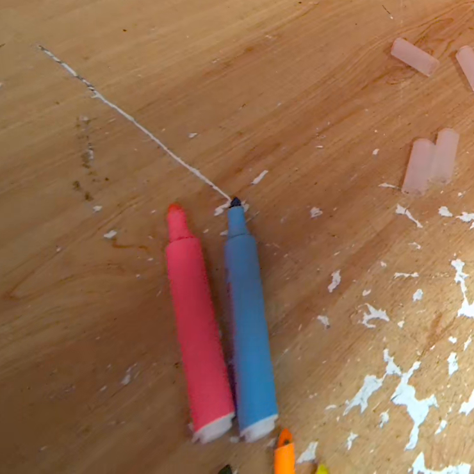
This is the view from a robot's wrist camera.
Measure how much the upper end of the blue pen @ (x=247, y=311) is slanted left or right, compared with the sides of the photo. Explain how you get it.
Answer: Ends: upper (x=234, y=197); lower (x=260, y=438)
Result: left by 6°
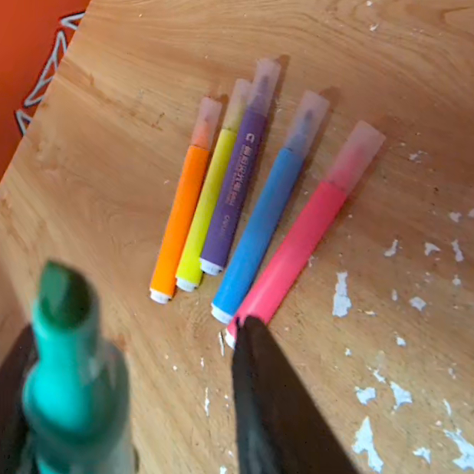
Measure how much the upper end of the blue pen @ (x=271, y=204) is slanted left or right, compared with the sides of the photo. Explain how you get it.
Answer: Ends: upper (x=320, y=95); lower (x=219, y=320)
Result: right by 24°
